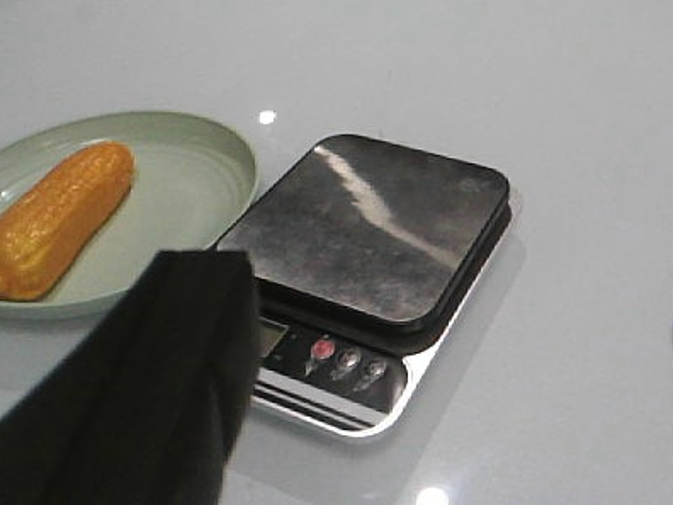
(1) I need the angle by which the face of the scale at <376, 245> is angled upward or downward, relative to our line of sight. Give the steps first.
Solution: Normal (right, down, forward): [-0.09, -0.76, -0.65]
Result: Upward by 50 degrees
